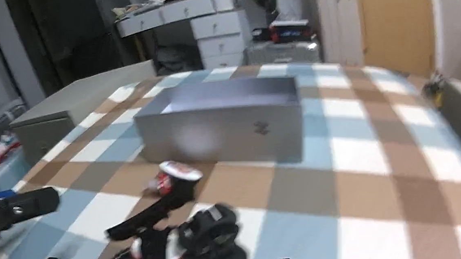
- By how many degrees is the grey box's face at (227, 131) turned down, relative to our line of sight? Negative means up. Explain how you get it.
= Normal (right, down, forward): [-0.18, 0.48, -0.86]
Result: 29
